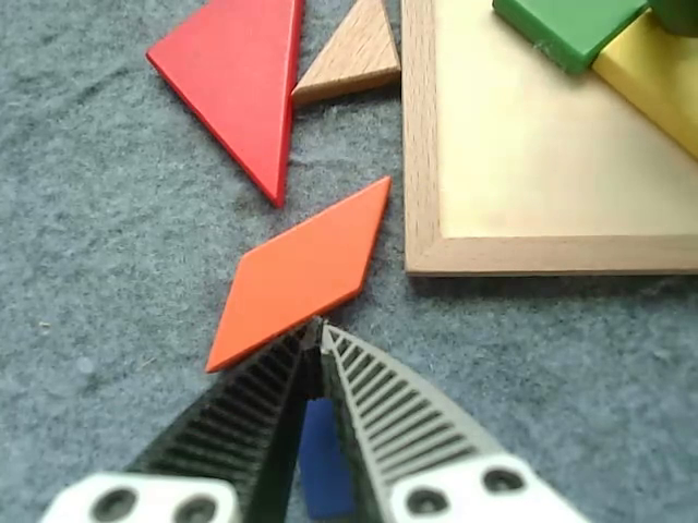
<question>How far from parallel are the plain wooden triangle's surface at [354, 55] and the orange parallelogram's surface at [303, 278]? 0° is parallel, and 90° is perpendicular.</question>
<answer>1°.</answer>
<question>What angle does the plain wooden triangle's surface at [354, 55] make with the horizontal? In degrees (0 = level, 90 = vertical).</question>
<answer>2°.</answer>
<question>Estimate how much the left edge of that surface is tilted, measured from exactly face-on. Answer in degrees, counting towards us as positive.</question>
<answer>-6</answer>
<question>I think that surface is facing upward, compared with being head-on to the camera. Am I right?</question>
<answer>Yep.</answer>
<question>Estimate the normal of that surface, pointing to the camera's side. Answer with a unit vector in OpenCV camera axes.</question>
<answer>x=-0.09, y=-0.22, z=-0.97</answer>
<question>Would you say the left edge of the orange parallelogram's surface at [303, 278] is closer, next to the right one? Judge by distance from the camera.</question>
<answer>Nope.</answer>
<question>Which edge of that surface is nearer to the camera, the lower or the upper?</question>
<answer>Lower.</answer>
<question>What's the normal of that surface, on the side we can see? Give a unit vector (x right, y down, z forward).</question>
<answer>x=-0.11, y=-0.22, z=-0.97</answer>
